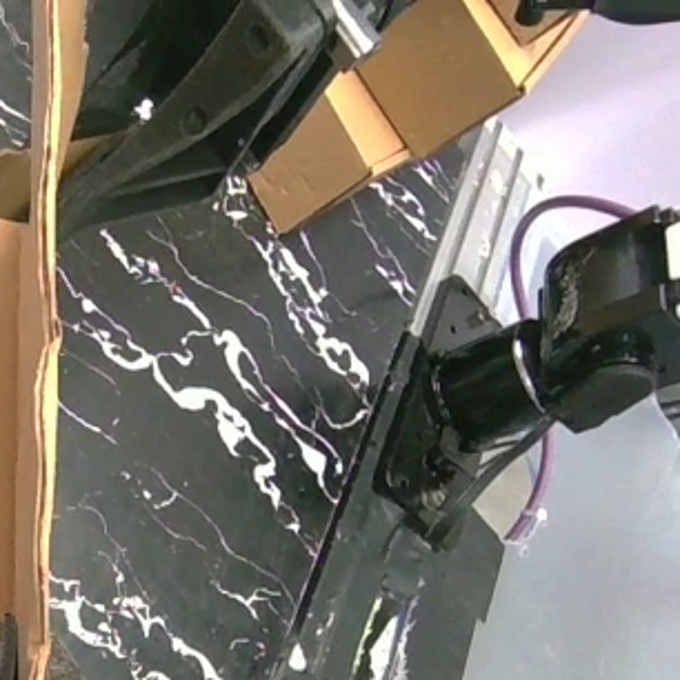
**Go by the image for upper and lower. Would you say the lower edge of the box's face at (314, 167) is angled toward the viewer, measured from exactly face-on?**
no

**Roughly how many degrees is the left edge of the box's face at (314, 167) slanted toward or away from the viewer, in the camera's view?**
away by 22°

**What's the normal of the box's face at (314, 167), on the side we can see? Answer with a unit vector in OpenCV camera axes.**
[-0.35, 0.31, -0.88]

